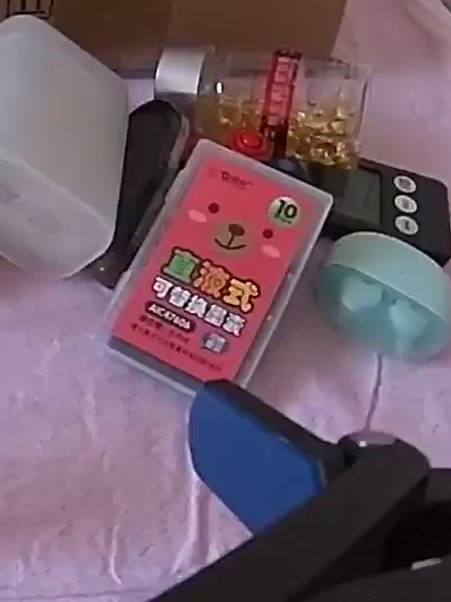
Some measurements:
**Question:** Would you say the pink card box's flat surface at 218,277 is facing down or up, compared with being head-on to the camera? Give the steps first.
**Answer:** Normal (right, down, forward): (0.09, -0.34, -0.94)
Result: Up.

